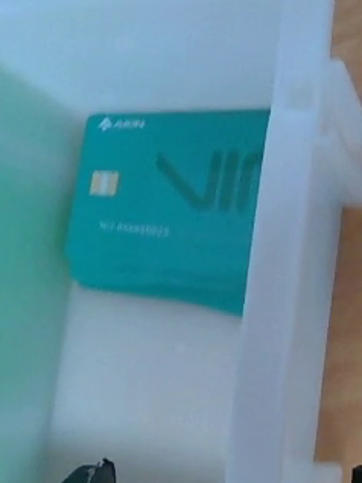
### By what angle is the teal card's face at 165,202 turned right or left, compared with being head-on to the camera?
left by 27 degrees

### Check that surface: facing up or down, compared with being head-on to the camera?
up

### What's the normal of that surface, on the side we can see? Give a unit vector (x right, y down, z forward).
[-0.42, -0.17, -0.89]

